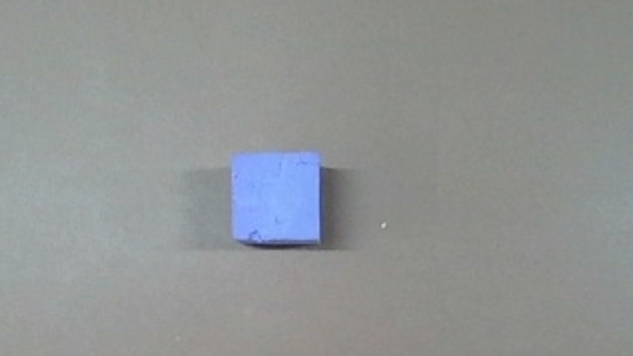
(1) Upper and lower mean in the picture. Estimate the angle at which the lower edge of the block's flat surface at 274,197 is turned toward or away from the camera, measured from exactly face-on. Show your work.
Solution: Normal (right, down, forward): [0.02, -0.12, -0.99]
Result: 6° toward
